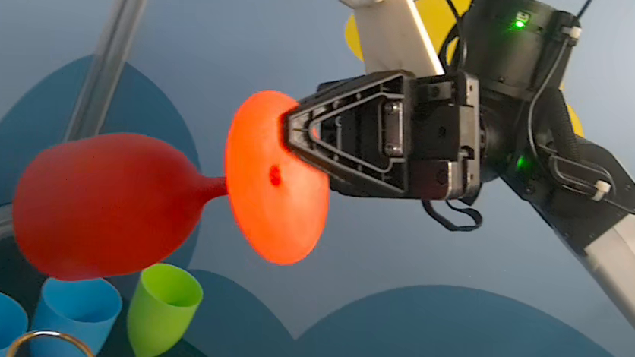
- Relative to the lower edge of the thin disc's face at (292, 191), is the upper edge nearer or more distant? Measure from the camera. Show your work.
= Normal (right, down, forward): [0.75, -0.12, -0.65]
Result: More distant
